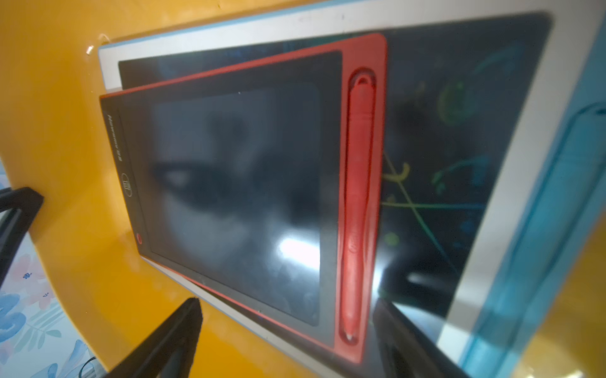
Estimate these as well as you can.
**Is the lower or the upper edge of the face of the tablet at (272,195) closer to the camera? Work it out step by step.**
Normal (right, down, forward): x=-0.42, y=0.26, z=-0.87
Result: The upper edge.

